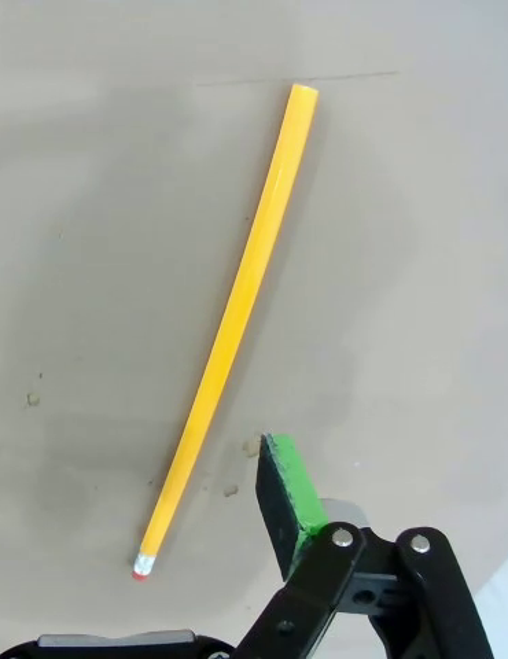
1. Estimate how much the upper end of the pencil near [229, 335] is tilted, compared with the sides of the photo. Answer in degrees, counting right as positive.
19
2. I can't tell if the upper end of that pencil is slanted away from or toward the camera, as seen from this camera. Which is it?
toward
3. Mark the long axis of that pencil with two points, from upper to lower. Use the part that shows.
[304, 86] and [134, 578]
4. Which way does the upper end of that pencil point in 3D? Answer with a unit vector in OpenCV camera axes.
[0.32, -0.88, -0.35]
